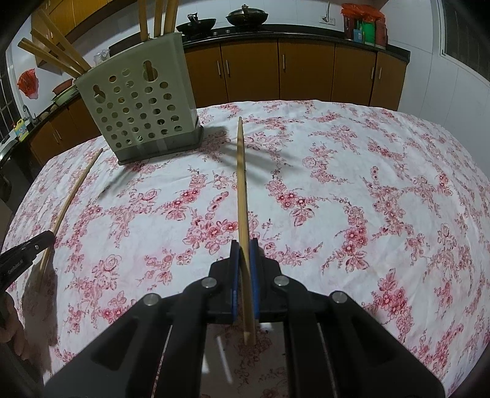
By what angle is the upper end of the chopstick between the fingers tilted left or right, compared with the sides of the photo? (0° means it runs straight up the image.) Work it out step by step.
Ends: upper (239,117); lower (248,345)
Result: 2° left
